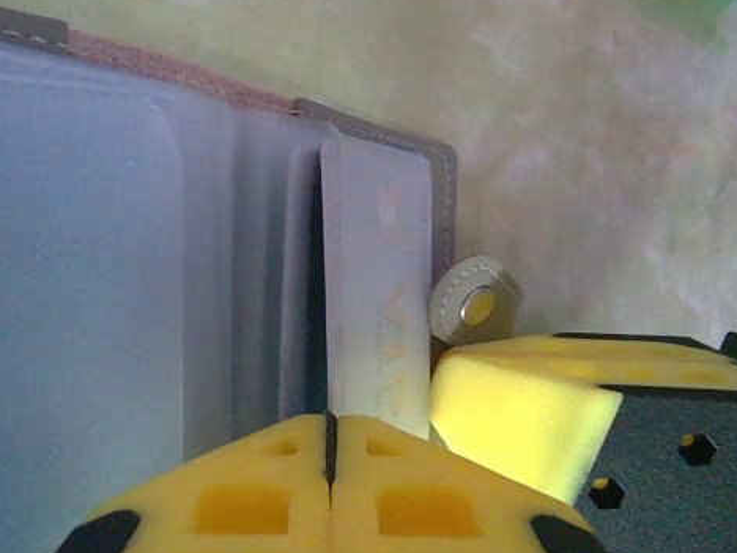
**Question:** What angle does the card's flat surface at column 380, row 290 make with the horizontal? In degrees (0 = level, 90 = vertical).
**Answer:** 8 deg

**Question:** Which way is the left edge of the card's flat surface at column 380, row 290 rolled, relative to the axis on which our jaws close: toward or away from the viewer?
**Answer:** toward the viewer

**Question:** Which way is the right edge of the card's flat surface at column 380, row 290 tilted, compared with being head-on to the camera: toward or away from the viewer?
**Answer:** away from the viewer

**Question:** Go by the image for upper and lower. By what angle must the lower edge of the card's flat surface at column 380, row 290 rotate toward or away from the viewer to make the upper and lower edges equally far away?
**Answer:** turn it toward the viewer by 2 deg

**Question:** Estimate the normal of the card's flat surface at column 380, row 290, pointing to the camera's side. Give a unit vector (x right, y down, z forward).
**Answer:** [0.72, 0.01, -0.69]

